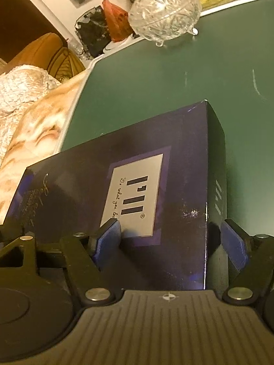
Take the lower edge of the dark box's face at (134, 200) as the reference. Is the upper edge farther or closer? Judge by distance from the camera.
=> Farther
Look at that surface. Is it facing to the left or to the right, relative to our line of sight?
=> To the left
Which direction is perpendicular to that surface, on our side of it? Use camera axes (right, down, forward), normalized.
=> x=-0.54, y=-0.47, z=-0.69
